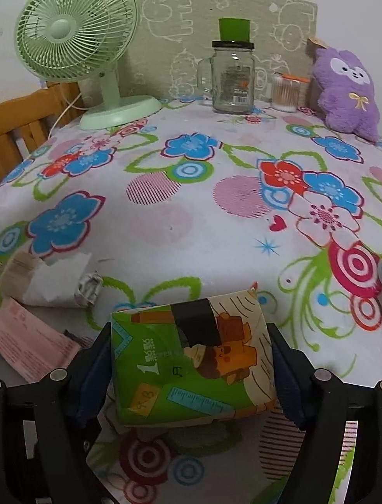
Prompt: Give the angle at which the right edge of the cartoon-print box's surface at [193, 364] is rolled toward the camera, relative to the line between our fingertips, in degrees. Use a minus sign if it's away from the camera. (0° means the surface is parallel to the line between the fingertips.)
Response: -3

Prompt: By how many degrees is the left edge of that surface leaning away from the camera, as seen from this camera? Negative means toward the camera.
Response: -4

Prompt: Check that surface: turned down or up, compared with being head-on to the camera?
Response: up

